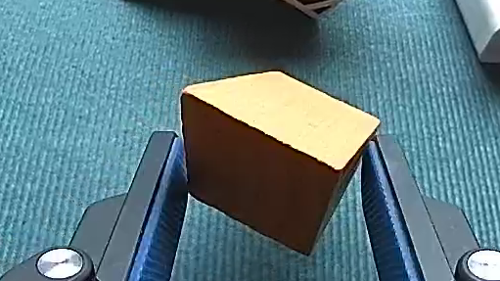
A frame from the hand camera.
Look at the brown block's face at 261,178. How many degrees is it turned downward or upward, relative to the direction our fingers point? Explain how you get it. Normal (right, down, forward): [-0.47, 0.67, -0.57]
Fingers: [0.02, -0.49, 0.87]
Result: 20° down.
